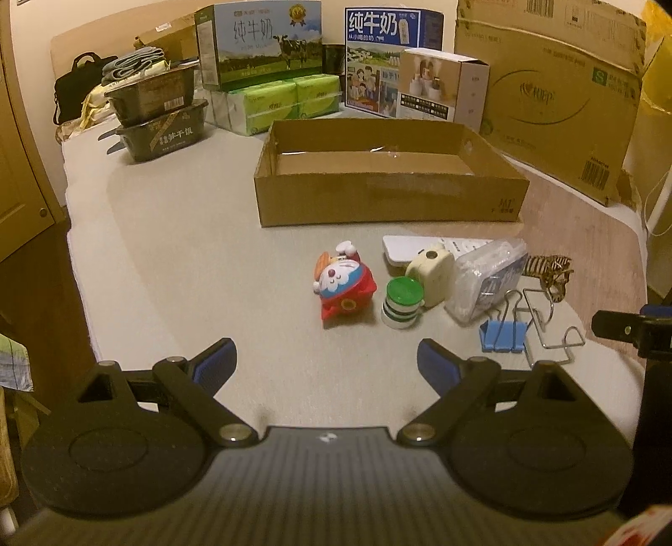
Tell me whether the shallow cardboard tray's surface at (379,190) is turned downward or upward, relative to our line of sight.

down

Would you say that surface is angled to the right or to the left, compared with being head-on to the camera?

right

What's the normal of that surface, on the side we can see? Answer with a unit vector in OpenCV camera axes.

(0.08, 0.72, -0.69)

